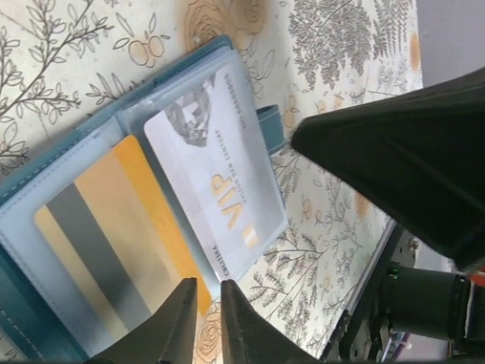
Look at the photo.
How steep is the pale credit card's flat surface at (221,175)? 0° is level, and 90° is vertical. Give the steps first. Normal (right, down, forward): (0.76, 0.07, -0.65)
Up: (0.82, -0.01, -0.58)
Result: 7 degrees
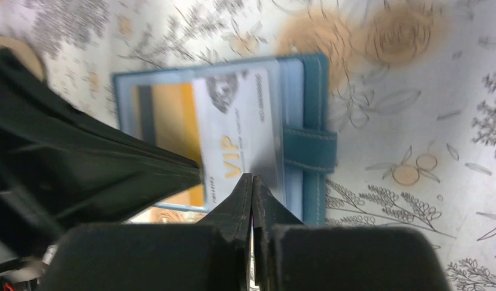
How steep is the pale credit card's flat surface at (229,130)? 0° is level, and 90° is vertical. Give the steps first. Normal (right, down, forward): (-0.49, 0.20, -0.85)
Up: (-0.48, 0.15, -0.86)
Result: 3 degrees
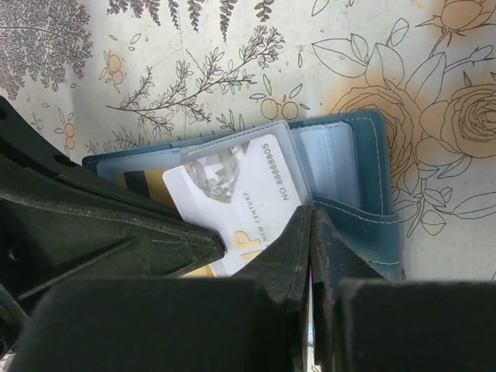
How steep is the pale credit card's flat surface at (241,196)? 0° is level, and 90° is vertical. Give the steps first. Normal (right, down, forward): (-0.39, 0.25, -0.89)
Up: (-0.58, 0.17, -0.80)
Result: 13 degrees
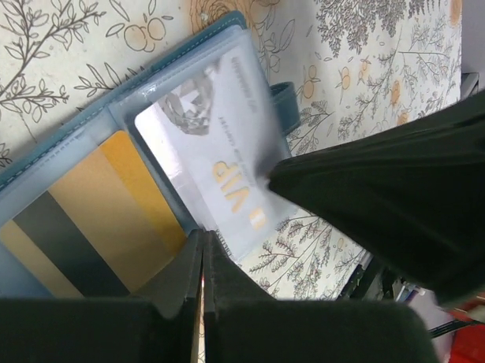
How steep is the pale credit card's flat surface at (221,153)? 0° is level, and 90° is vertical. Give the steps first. Normal (right, down, forward): (0.65, 0.24, -0.72)
Up: (0.74, 0.14, -0.66)
Result: 8 degrees
